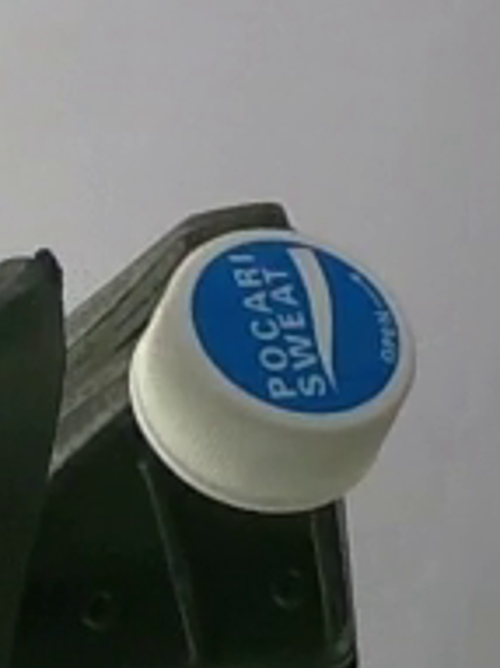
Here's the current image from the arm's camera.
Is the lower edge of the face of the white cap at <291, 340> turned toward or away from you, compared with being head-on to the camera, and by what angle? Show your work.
Normal (right, down, forward): x=0.20, y=-0.61, z=-0.77
Result: Toward by 38°
